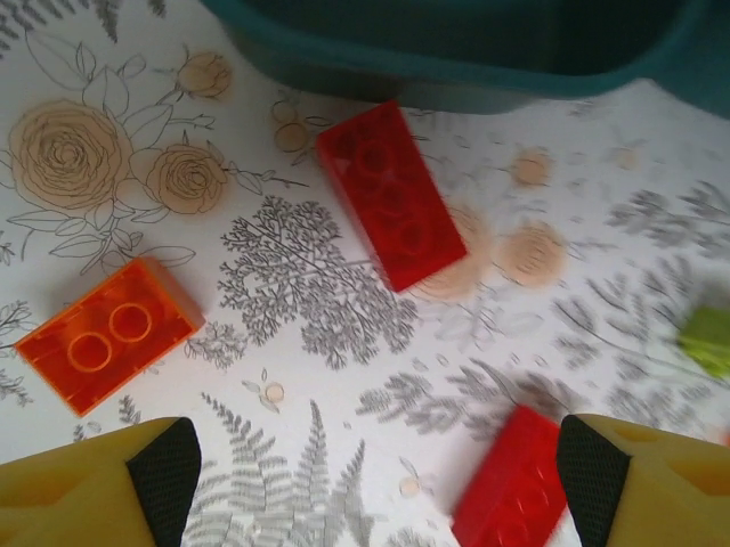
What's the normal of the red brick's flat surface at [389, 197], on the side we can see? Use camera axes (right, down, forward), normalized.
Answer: [0.14, 0.07, -0.99]
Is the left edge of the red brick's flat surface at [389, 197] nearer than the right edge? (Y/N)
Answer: Y
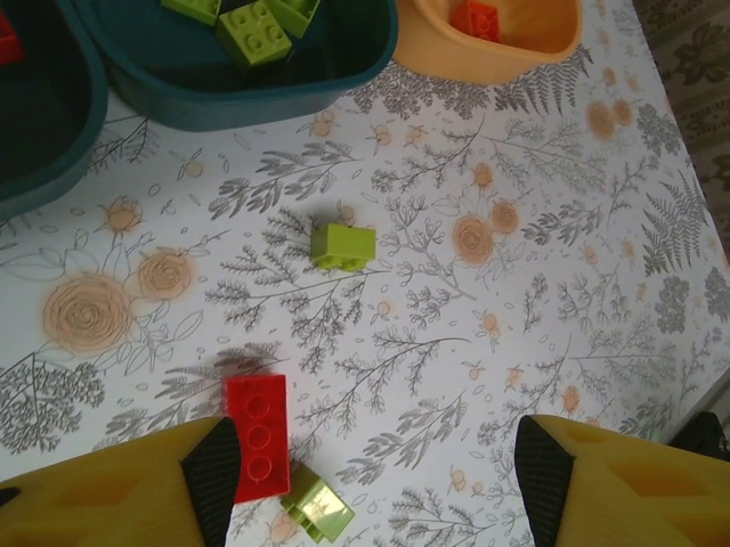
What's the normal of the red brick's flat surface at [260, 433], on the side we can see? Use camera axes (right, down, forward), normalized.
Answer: [0.41, -0.13, -0.90]
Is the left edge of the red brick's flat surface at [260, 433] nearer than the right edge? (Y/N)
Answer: Y
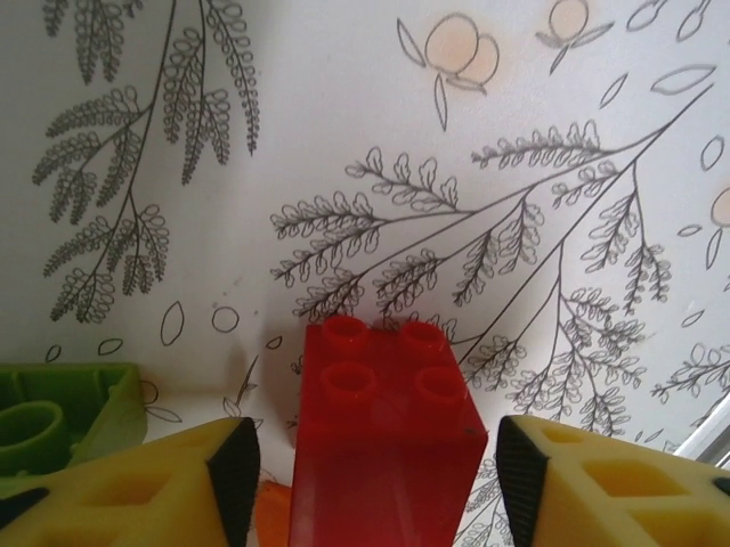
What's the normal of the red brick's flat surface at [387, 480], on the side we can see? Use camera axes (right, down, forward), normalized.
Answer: [0.05, 0.45, -0.89]
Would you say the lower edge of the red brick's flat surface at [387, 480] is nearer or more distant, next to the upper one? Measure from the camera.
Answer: More distant
